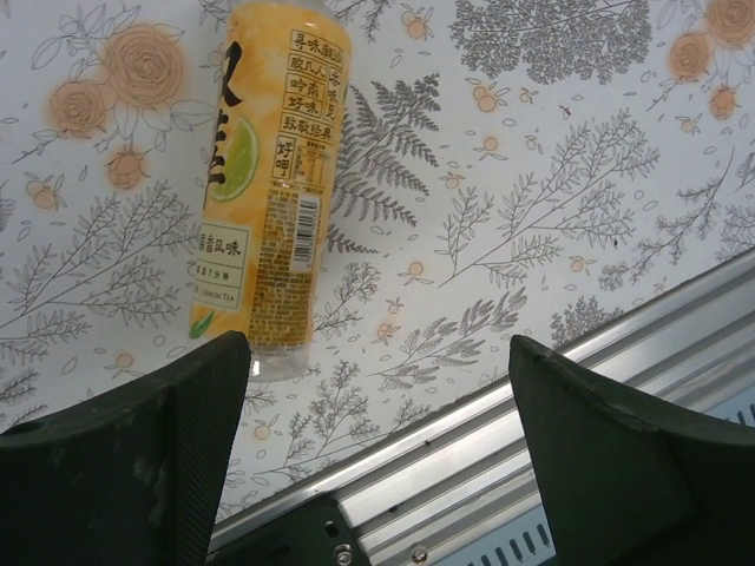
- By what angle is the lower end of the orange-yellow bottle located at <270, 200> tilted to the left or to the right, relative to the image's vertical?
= 9° left
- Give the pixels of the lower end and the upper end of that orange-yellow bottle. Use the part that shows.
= <244, 376> and <300, 5>
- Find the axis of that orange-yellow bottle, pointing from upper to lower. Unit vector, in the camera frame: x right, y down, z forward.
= x=-0.16, y=0.98, z=0.06
